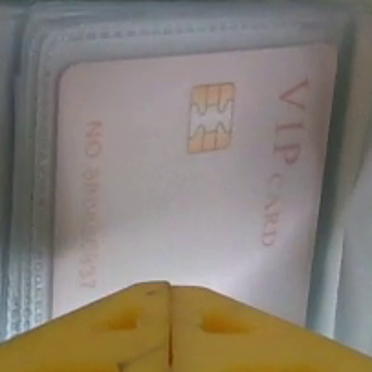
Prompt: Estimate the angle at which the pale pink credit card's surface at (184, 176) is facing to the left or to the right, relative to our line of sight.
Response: Right by 38°.

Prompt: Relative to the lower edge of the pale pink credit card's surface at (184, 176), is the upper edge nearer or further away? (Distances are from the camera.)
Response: Nearer.

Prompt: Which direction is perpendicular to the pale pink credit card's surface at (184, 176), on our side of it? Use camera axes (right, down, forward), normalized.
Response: x=0.58, y=0.33, z=-0.75

